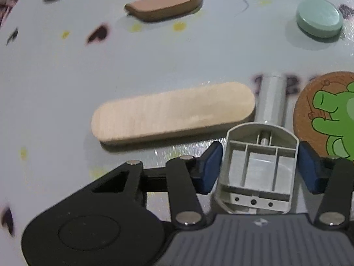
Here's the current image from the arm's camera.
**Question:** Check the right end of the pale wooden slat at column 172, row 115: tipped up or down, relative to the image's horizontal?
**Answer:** Up.

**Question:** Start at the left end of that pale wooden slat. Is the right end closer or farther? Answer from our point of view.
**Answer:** Closer.

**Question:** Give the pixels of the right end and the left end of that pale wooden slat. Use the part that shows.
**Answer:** column 255, row 100 and column 91, row 128

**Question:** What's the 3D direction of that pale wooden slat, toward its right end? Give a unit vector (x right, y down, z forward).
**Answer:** [0.96, -0.16, -0.22]

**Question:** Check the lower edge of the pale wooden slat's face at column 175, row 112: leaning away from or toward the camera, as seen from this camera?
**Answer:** Toward.

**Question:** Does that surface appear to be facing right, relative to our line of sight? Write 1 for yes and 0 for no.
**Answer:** 0

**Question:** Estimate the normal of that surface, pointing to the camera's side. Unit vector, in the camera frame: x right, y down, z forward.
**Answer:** [-0.26, -0.35, -0.90]

